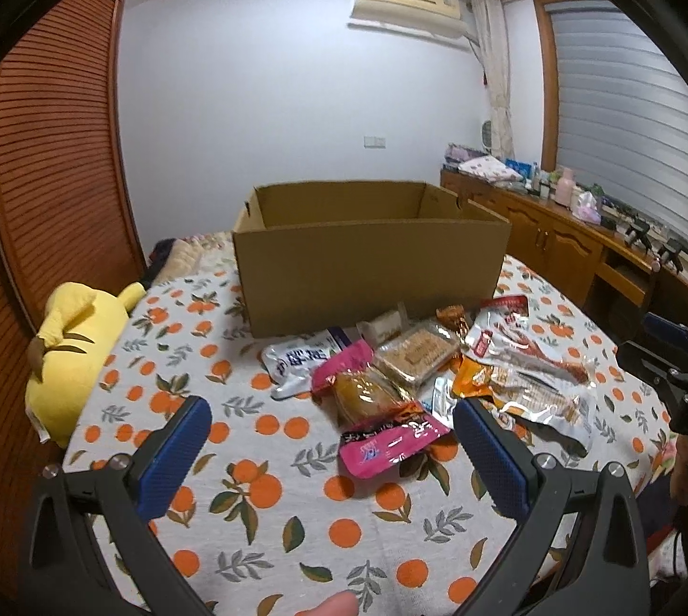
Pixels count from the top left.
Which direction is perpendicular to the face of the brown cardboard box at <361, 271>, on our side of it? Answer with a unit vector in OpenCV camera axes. x=0.20, y=0.59, z=-0.78
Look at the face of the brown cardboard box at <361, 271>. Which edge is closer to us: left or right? Left
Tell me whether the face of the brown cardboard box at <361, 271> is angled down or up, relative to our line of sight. Down
